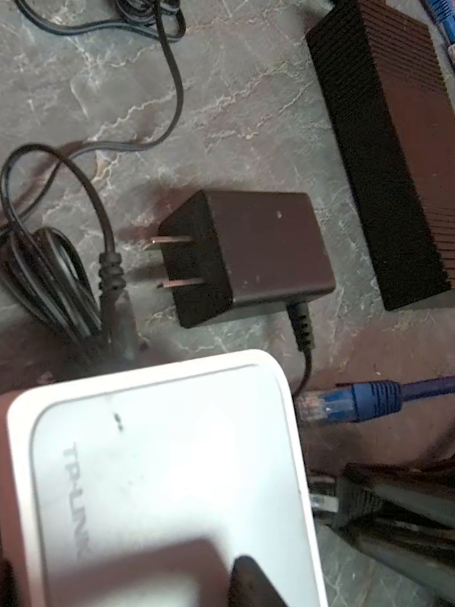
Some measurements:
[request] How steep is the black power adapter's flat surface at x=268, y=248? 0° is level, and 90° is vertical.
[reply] 1°
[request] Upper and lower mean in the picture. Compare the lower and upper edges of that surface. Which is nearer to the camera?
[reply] lower
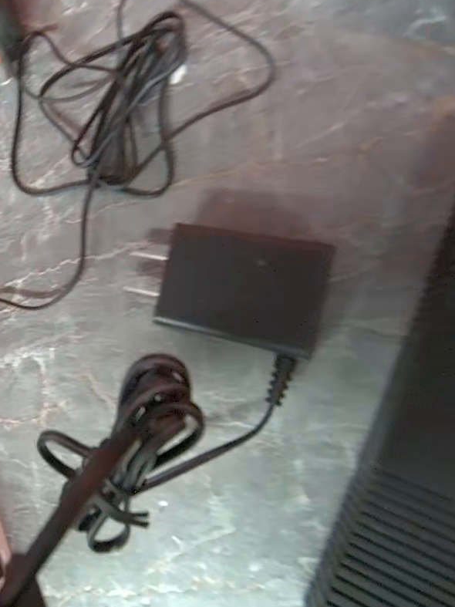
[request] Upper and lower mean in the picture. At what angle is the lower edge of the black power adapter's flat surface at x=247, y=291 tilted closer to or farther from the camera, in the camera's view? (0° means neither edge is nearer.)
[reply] 7° closer
